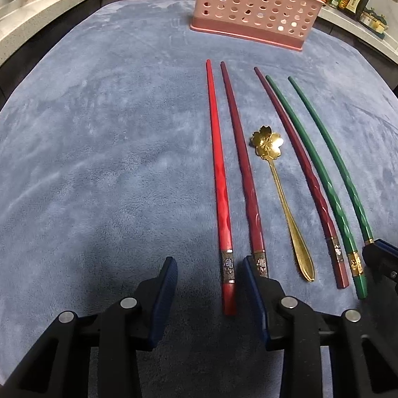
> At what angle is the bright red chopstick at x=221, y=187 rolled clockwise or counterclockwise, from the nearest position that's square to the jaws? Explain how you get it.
Ends: upper x=207, y=59; lower x=230, y=315
Axis, lower to upper (right, down, forward): [-0.04, -0.92, 0.40]
Fingers: [0.03, -0.24, 0.97]
Result: 4° counterclockwise
